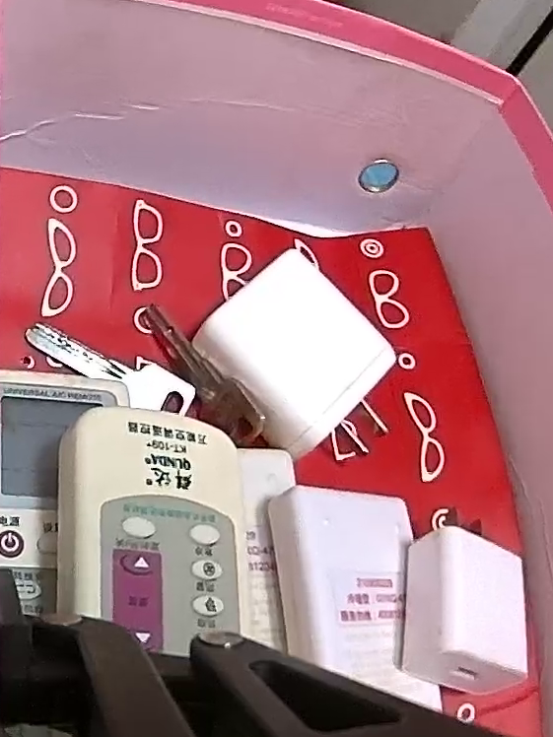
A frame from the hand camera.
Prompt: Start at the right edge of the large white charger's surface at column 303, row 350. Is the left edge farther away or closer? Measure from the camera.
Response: Closer

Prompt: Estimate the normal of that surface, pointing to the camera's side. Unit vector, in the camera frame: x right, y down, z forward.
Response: (0.38, -0.39, -0.84)

